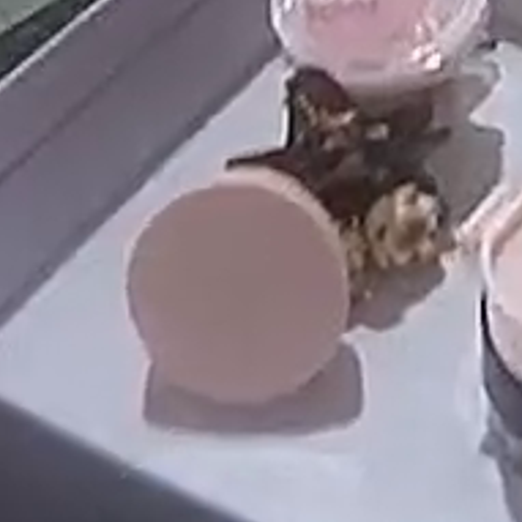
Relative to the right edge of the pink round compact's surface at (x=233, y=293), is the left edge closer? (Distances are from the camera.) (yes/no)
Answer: No
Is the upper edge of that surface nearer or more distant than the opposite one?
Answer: Nearer
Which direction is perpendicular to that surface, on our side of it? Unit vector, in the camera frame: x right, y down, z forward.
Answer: x=-0.13, y=0.20, z=-0.97
